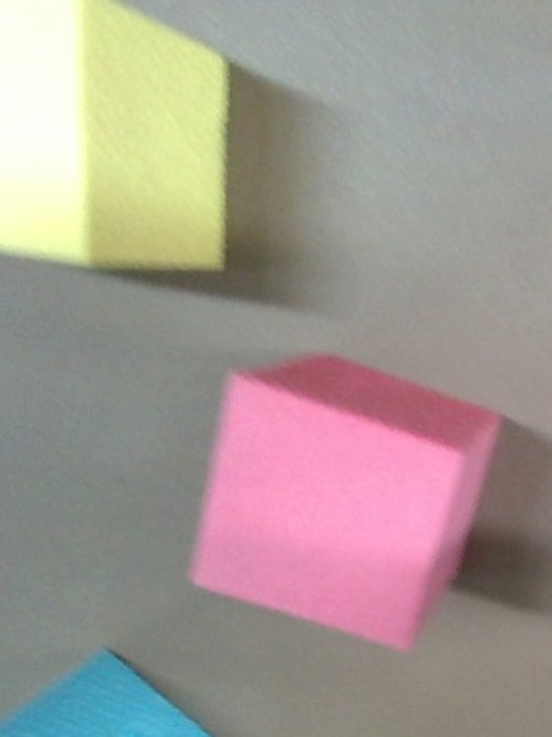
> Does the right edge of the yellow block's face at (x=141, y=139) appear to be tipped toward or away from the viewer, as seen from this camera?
away from the viewer
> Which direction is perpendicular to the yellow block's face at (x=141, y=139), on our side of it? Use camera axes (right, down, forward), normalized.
x=0.89, y=0.12, z=-0.44
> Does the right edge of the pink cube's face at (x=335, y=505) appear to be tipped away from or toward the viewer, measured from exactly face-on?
toward the viewer
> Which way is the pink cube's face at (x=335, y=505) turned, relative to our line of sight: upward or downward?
downward
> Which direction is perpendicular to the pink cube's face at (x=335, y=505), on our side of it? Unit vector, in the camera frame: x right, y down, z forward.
x=-0.42, y=0.12, z=-0.90
